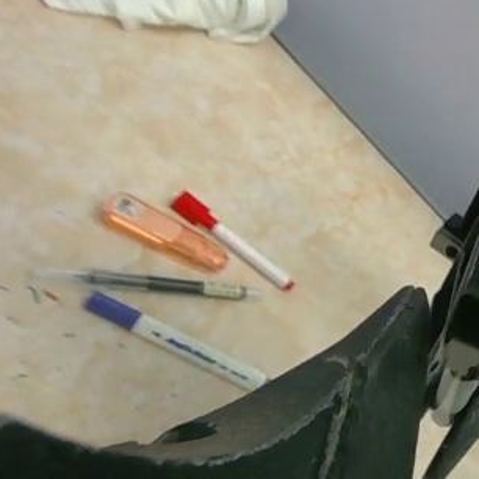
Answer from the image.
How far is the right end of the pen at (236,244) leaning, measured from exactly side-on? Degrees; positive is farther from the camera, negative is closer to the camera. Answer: -3
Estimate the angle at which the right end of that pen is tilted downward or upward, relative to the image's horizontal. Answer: Down by 38 degrees.
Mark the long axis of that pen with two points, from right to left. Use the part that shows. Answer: (292,288) and (177,197)
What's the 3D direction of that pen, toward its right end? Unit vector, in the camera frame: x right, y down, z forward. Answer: x=0.76, y=0.65, z=-0.05
